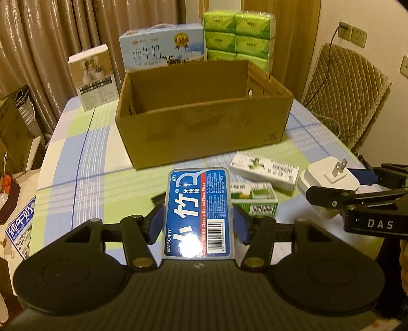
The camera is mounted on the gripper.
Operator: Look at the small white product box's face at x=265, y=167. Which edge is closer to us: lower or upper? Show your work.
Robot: Normal (right, down, forward): x=-0.25, y=-0.62, z=-0.74
Result: the lower edge
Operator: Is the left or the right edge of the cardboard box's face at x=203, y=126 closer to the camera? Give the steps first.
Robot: Normal (right, down, forward): x=0.25, y=0.75, z=-0.61
Result: the left edge
